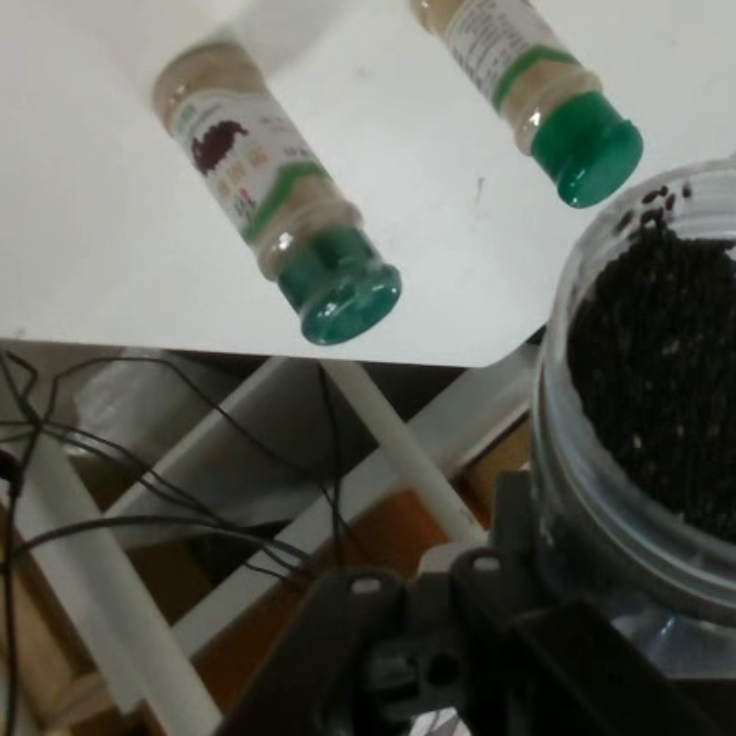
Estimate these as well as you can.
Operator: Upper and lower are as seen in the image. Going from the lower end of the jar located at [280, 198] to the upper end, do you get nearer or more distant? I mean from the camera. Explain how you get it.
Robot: Ends: upper [182, 54]; lower [368, 328]
Axis, lower to upper (right, down, forward): x=-0.52, y=-0.79, z=0.32
Result: More distant
